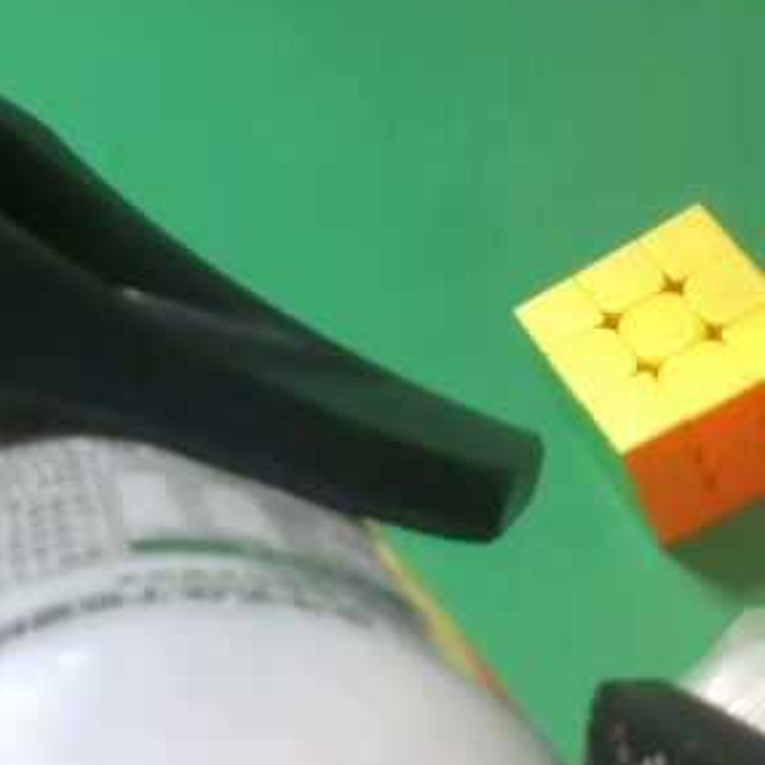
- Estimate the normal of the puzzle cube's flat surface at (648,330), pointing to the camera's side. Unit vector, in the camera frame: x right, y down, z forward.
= [-0.28, -0.46, -0.84]
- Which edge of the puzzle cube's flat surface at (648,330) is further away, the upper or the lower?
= upper
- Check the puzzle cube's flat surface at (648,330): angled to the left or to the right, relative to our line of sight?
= left
